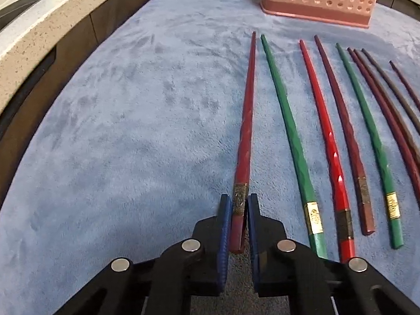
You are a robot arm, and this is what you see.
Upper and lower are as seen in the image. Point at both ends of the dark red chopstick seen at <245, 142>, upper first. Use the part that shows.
<254, 31> and <235, 253>
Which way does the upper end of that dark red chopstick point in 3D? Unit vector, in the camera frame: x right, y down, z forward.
(0.16, -0.84, 0.53)
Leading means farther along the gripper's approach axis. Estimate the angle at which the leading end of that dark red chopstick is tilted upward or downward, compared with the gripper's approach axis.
38 degrees up
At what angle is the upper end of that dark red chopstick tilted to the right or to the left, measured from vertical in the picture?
5 degrees right
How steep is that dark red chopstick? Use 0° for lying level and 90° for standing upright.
1 degree
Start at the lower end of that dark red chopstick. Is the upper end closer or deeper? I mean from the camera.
deeper
